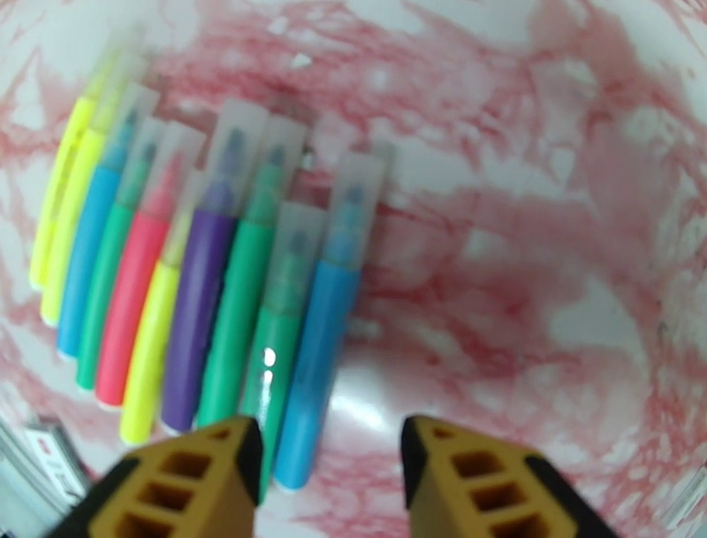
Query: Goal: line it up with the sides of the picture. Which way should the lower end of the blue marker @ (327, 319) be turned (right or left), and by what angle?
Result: turn it 13° right
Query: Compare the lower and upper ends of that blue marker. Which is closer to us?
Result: upper
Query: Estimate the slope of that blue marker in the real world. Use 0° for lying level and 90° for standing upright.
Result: 5°
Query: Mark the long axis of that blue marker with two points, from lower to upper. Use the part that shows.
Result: (287, 490) and (366, 143)
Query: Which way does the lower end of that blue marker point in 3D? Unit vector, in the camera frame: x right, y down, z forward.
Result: x=-0.22, y=0.97, z=0.08
